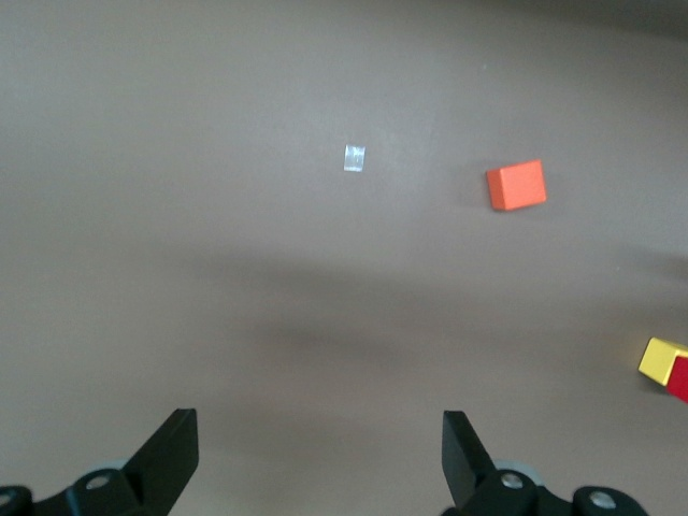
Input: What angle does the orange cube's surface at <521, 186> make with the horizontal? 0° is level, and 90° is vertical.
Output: 1 degree.
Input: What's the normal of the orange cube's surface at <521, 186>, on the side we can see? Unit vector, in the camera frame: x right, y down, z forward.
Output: x=-0.01, y=0.13, z=-0.99
